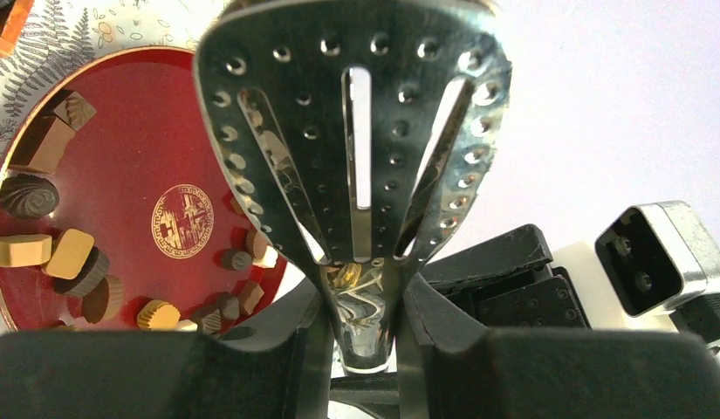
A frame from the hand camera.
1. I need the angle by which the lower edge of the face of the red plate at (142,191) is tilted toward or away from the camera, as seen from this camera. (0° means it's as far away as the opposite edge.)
Away by 3°.
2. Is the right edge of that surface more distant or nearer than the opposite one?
More distant.
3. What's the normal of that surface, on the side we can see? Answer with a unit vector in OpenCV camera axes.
x=0.92, y=0.07, z=-0.38
